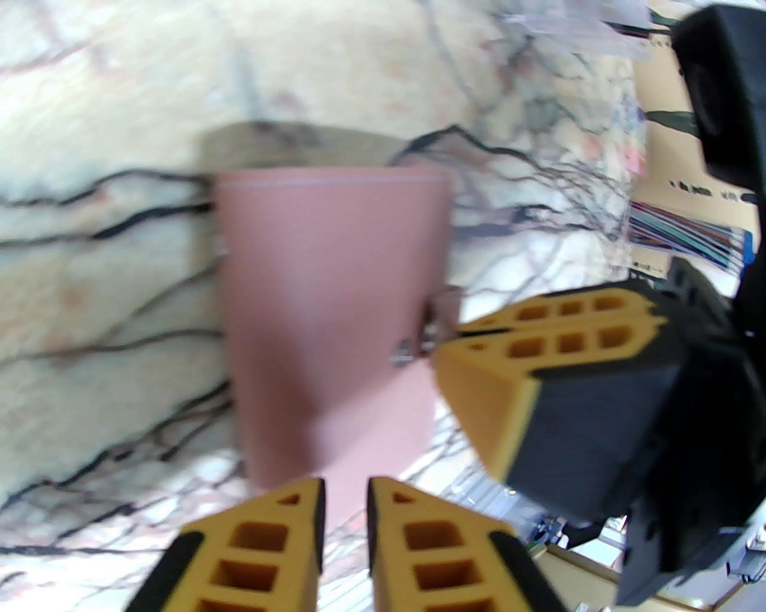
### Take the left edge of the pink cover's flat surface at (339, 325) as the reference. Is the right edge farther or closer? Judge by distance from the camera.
Farther.

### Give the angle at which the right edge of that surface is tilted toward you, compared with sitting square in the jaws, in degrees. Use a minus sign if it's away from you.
-40

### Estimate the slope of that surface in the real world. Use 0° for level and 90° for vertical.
2°.

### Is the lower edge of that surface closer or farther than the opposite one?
Farther.

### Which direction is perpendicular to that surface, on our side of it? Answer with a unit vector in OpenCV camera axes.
x=0.74, y=0.25, z=-0.63

